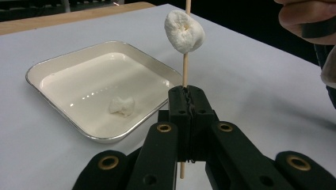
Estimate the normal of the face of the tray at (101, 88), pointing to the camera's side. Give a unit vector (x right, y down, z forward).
x=0.18, y=-0.72, z=-0.67
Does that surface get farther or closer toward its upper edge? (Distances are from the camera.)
Farther
